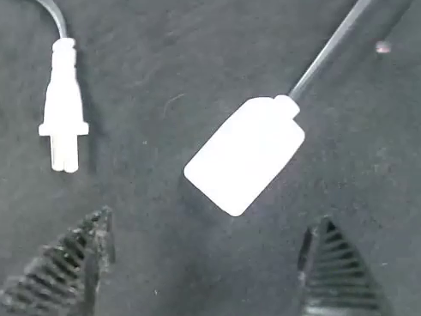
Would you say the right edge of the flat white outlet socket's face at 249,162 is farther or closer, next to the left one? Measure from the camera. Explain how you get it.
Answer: Normal (right, down, forward): x=0.28, y=0.13, z=-0.95
Result: Farther
